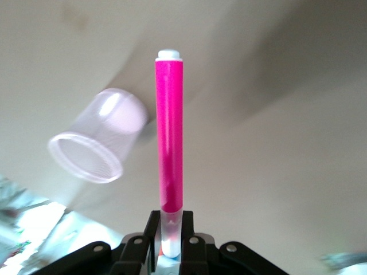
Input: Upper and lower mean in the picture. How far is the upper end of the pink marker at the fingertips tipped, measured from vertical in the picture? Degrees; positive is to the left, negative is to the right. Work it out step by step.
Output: Ends: upper column 169, row 49; lower column 172, row 257
Result: 1
